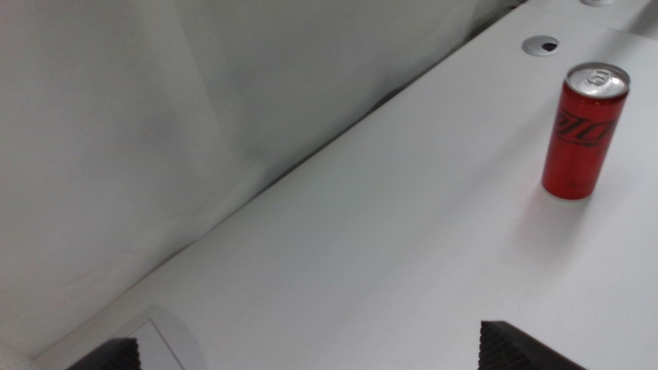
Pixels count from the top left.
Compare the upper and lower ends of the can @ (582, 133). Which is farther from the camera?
lower
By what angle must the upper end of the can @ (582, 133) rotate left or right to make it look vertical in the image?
turn it left by 15°
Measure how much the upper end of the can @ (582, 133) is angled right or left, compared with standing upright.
left by 1°
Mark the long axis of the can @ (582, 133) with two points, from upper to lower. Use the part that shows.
(601, 63) and (565, 199)
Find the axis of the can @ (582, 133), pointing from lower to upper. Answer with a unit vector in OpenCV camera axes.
x=-0.13, y=-0.75, z=-0.64
